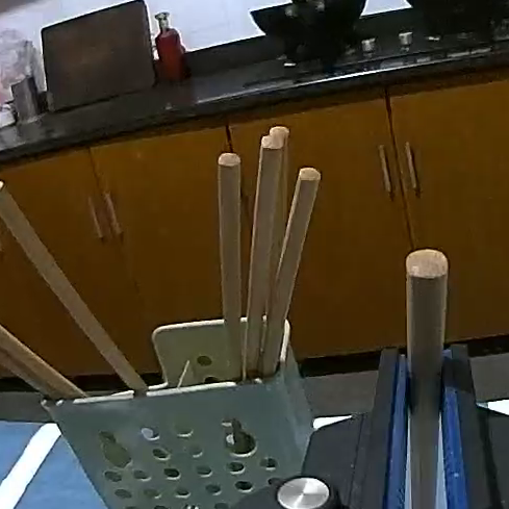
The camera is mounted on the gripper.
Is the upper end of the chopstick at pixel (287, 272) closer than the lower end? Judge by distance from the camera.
yes

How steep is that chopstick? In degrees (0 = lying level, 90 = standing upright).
57 degrees

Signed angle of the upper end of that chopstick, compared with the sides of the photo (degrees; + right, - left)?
13

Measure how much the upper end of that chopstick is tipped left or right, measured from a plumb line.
right by 20 degrees

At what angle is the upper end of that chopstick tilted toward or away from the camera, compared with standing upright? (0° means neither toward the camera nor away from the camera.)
toward by 28 degrees

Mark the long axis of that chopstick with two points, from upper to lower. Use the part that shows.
(311, 167) and (265, 376)

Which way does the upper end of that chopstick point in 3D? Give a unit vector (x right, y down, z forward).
[0.12, -0.69, -0.71]

